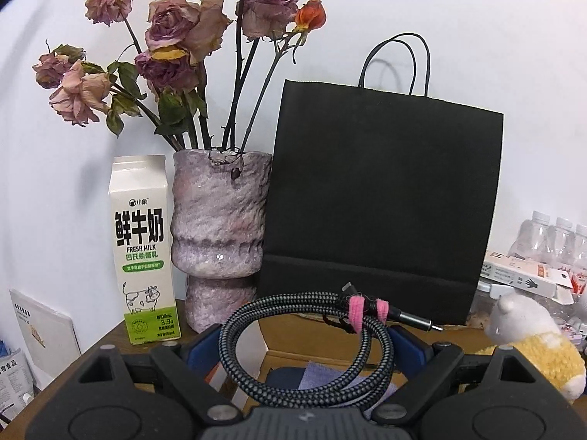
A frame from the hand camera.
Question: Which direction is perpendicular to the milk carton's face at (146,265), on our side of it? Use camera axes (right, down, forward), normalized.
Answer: (0.47, 0.18, -0.86)

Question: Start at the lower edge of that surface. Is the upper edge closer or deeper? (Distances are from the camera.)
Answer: Closer

